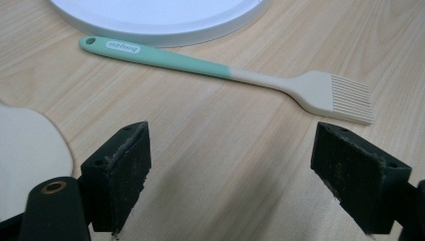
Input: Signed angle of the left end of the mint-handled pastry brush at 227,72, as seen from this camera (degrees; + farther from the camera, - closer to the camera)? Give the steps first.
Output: Ends: left 79,40; right 378,106
Axis, right to left (right, down, forward): (-0.97, -0.23, 0.05)
Result: 3
